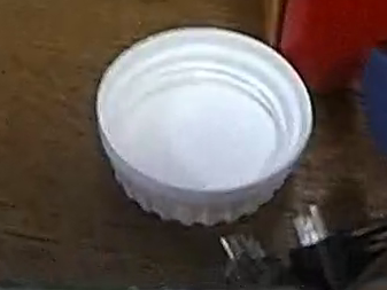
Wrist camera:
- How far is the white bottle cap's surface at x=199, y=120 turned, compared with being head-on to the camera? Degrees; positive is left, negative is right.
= -3
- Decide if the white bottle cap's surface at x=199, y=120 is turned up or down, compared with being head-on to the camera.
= up
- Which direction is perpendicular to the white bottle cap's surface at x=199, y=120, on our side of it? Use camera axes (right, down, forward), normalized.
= x=0.04, y=-0.57, z=-0.82
